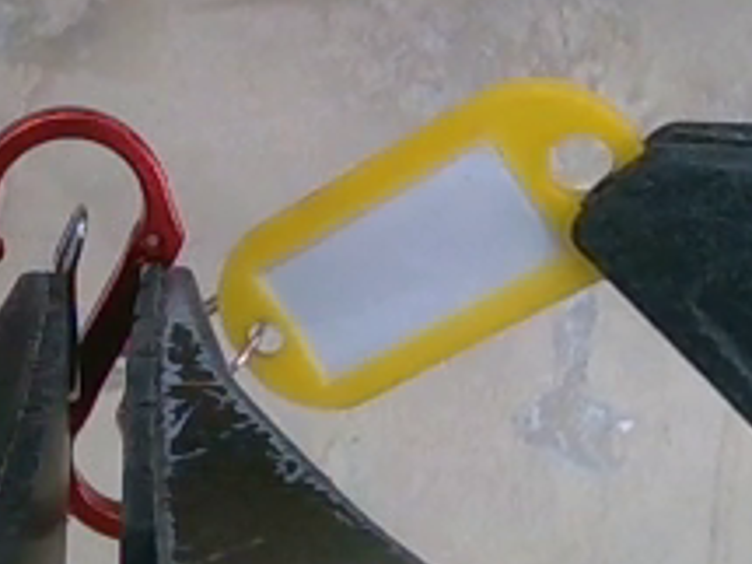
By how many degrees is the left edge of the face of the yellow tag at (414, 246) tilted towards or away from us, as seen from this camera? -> away from us by 11 deg
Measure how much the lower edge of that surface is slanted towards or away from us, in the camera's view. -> away from us by 16 deg
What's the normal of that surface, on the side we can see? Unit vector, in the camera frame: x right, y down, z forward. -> x=-0.21, y=0.29, z=-0.93
